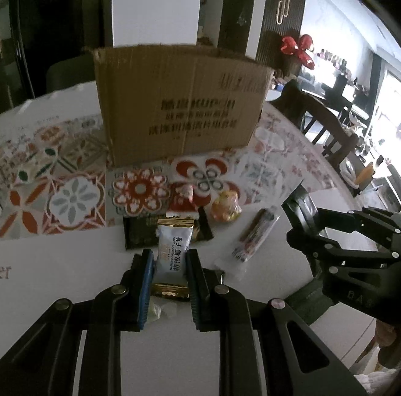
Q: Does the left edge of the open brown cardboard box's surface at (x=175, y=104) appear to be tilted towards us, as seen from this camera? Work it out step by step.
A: Normal (right, down, forward): [0.39, 0.78, -0.49]
Result: yes
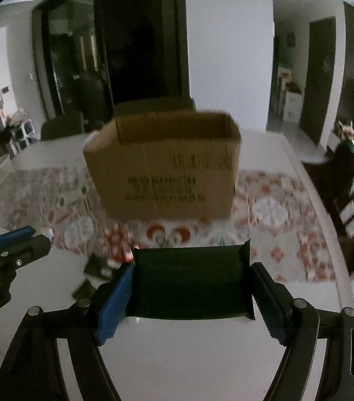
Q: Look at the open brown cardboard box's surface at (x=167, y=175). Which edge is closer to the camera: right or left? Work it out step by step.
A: Normal (right, down, forward): [-0.10, 0.69, -0.72]
Result: right
